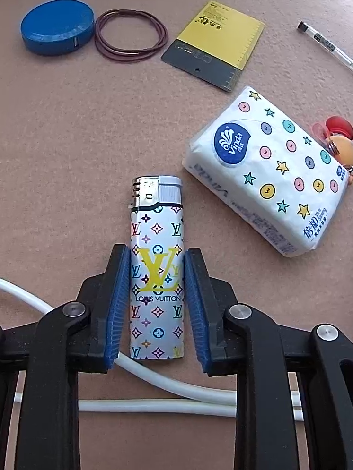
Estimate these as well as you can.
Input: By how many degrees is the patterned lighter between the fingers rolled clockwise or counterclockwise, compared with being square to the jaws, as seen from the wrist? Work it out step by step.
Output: Ends: upper column 157, row 175; lower column 155, row 359
Axis, lower to upper (right, down, forward): (-0.01, -0.99, 0.11)
Fingers: (-0.07, -0.45, 0.89)
Result: 0°.
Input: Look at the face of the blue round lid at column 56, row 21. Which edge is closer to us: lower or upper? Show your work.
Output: Normal (right, down, forward): (0.20, -0.17, -0.96)
Result: Lower.
